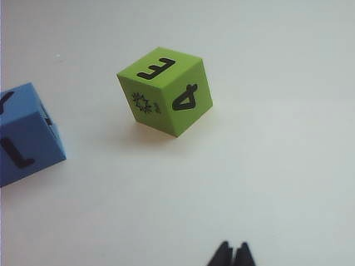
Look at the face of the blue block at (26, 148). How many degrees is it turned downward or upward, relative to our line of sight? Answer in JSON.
{"direction": "down", "degrees": 33}
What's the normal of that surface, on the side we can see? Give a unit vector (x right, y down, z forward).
(0.37, 0.52, -0.77)
